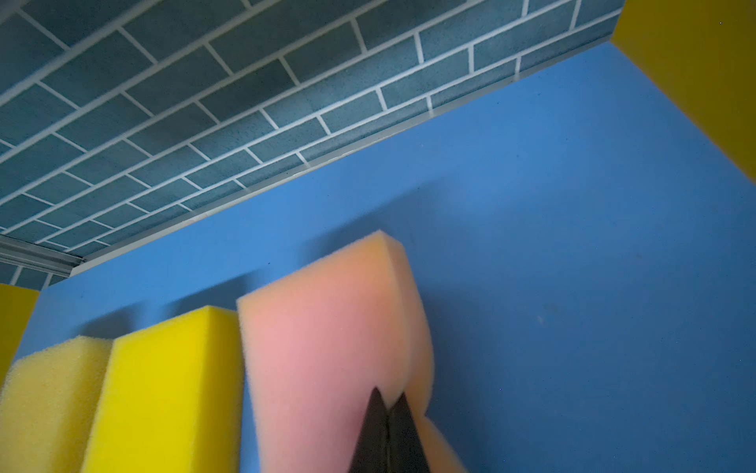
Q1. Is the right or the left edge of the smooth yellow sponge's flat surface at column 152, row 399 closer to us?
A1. the right edge

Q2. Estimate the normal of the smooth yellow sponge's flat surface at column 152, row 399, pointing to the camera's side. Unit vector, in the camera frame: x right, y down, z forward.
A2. x=-0.34, y=-0.41, z=-0.85

